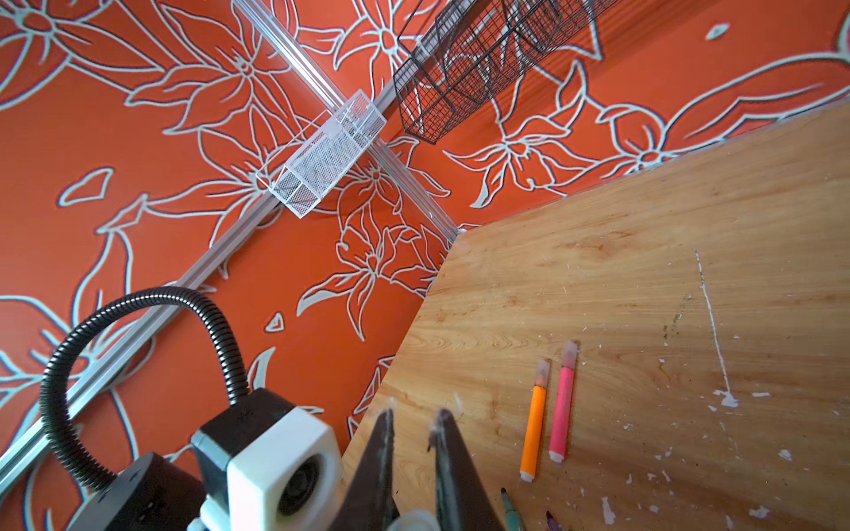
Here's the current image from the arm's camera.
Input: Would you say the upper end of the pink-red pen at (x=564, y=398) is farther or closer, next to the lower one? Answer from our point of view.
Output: farther
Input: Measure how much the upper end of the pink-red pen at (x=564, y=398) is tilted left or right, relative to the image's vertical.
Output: right by 7°
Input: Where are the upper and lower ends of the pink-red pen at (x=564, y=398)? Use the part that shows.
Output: (x=571, y=340) and (x=556, y=462)
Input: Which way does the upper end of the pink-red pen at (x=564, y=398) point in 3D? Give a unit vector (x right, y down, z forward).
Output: (0.39, -0.73, 0.56)
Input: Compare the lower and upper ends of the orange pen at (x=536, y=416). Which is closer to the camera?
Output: the lower end
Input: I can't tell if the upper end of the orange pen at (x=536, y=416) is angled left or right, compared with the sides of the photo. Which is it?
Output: right
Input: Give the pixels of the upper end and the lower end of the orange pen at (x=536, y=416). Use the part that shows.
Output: (x=544, y=359) and (x=526, y=481)
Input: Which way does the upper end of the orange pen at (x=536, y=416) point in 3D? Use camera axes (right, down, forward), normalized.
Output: (0.37, -0.74, 0.56)
